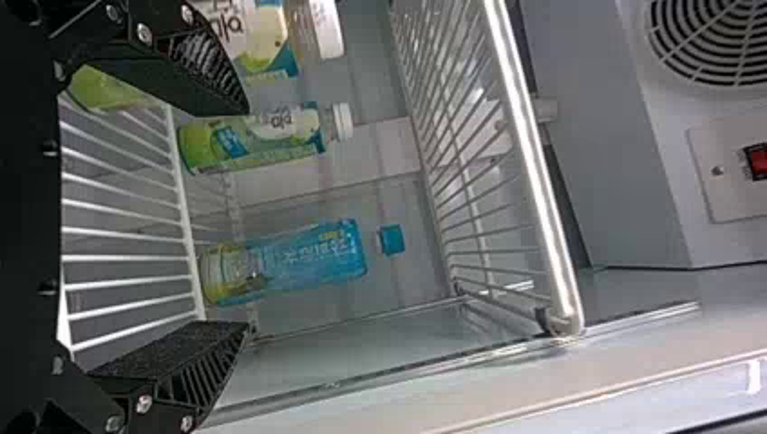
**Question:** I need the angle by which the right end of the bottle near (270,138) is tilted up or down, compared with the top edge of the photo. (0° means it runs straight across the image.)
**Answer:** Up by 11°

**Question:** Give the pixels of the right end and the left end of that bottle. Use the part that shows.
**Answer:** (352,122) and (180,155)

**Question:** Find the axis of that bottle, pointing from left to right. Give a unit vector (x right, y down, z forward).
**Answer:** (0.98, -0.21, 0.07)

